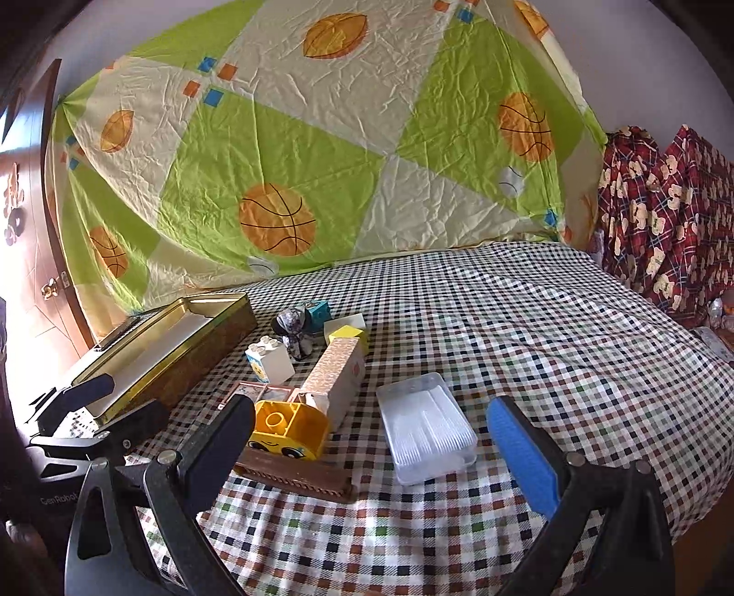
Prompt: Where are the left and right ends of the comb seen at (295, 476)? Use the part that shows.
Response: (235, 459) and (357, 488)

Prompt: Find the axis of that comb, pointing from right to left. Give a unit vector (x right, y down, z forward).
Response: x=-0.97, y=0.00, z=0.22

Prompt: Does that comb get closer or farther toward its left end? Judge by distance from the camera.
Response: Farther.

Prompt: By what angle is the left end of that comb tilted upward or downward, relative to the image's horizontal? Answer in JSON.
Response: {"direction": "up", "degrees": 13}

